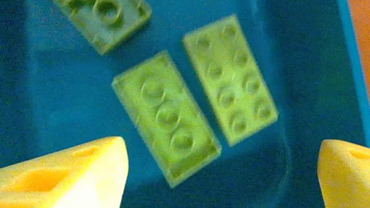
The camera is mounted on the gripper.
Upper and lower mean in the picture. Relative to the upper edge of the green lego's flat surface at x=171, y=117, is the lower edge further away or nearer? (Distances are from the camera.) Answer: further away
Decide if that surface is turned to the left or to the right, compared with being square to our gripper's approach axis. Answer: right
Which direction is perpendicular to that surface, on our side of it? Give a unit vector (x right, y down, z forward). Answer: [0.15, 0.11, -0.98]
